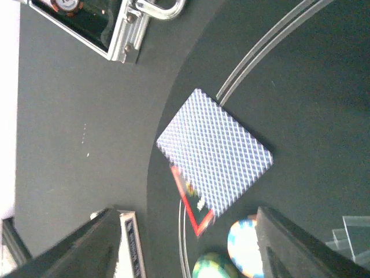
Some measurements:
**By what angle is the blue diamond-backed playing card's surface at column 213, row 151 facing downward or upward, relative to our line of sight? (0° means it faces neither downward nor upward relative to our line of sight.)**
0°.

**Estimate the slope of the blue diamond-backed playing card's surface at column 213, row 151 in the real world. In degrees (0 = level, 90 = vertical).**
7°.

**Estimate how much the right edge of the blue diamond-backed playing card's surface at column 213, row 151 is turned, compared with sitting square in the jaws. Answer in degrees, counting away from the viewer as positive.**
-34

